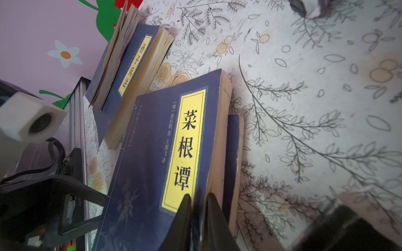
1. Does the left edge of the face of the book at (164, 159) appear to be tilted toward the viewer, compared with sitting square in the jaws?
no
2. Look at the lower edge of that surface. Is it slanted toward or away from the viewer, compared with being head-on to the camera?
toward the viewer
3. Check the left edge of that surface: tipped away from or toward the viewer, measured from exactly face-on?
away from the viewer
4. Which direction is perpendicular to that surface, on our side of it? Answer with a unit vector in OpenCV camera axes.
x=-0.59, y=-0.30, z=-0.75
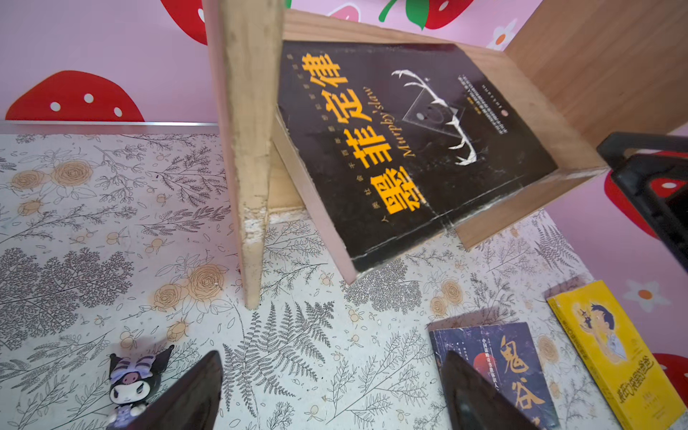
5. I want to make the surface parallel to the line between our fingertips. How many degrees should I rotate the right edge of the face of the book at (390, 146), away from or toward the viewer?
turn it 16 degrees toward the viewer
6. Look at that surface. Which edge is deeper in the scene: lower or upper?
the upper edge
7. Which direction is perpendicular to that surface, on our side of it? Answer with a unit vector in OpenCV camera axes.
x=0.32, y=-0.48, z=-0.82
